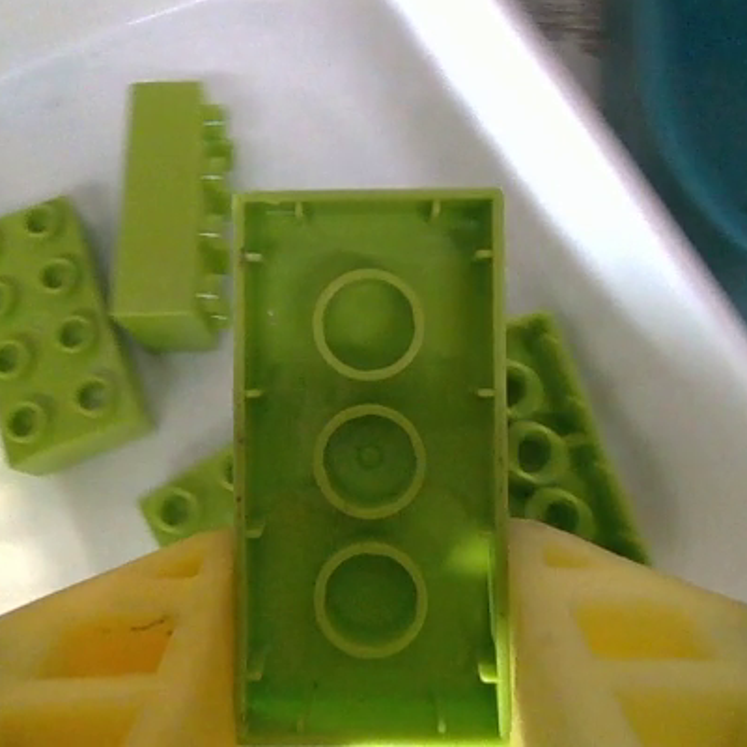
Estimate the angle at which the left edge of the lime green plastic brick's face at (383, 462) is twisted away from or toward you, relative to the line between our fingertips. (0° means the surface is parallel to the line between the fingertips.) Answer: 0°
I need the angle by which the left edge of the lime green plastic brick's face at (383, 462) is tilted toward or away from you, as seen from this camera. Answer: Toward by 1°
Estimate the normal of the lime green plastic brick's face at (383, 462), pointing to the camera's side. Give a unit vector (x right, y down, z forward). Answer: x=0.00, y=-0.03, z=-1.00
